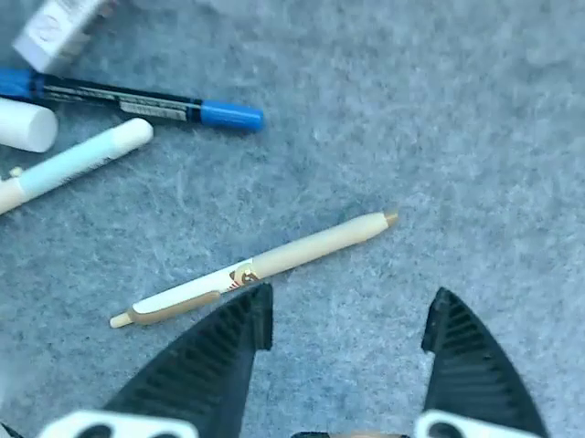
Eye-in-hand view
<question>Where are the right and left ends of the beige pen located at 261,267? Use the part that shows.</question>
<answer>397,214 and 111,327</answer>
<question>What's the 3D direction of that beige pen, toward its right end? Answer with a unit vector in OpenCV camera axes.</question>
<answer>x=0.91, y=-0.37, z=-0.17</answer>
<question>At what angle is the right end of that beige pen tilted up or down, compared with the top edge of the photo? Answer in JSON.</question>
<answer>{"direction": "up", "degrees": 22}</answer>
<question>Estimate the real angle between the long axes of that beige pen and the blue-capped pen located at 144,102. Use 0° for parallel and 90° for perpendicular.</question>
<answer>33 degrees.</answer>
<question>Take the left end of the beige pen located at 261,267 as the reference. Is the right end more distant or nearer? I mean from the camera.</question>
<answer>Nearer.</answer>
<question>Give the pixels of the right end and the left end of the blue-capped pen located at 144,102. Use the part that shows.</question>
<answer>262,122 and 0,79</answer>
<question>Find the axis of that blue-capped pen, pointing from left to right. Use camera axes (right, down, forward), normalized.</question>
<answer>x=0.99, y=0.17, z=-0.04</answer>
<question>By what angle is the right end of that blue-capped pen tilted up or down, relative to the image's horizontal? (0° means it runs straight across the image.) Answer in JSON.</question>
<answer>{"direction": "down", "degrees": 9}</answer>
